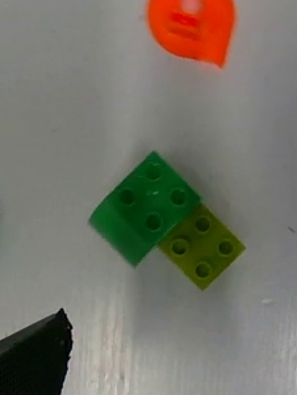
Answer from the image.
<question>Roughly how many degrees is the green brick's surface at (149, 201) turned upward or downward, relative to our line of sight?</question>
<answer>Up by 6 deg</answer>
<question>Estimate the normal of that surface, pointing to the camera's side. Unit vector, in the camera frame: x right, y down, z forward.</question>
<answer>(-0.14, -0.11, -0.98)</answer>
